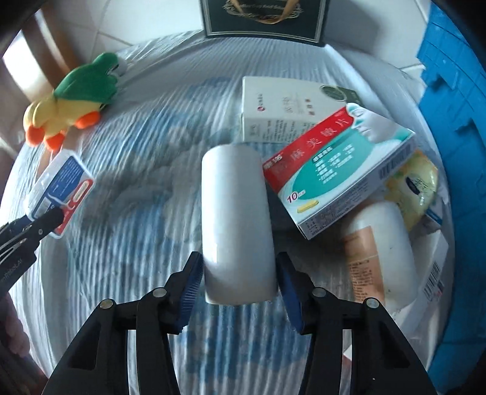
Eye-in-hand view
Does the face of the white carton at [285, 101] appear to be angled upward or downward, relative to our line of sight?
up

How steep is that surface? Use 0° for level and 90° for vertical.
1 degree

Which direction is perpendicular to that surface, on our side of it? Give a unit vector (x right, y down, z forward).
[-0.03, -0.38, -0.92]

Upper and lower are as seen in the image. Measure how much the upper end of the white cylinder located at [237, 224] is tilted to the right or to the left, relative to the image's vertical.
4 degrees left

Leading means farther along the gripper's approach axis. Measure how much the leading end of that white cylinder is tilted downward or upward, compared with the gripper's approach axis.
57 degrees up

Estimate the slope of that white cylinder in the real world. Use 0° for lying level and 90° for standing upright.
3 degrees

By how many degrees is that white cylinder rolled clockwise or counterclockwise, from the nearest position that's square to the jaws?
5 degrees CCW

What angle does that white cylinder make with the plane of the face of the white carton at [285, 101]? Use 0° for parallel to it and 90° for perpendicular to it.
2 degrees

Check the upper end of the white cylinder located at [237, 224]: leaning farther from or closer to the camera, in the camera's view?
farther

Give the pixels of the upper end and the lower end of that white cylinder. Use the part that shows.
[231, 143] and [243, 305]

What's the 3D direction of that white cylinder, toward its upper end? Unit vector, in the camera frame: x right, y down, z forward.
[-0.08, -0.93, 0.35]

